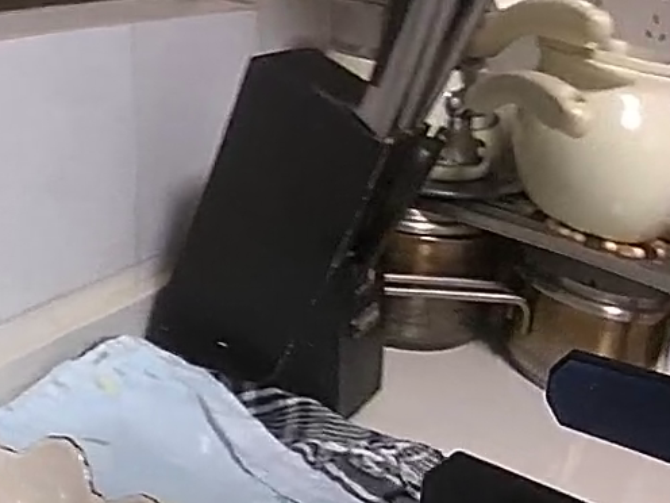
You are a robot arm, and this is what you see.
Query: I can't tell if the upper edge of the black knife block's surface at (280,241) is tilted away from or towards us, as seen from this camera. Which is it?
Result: towards us
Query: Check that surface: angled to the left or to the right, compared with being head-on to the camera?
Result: to the left
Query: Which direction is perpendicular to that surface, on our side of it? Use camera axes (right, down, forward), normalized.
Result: x=-0.42, y=0.28, z=-0.87
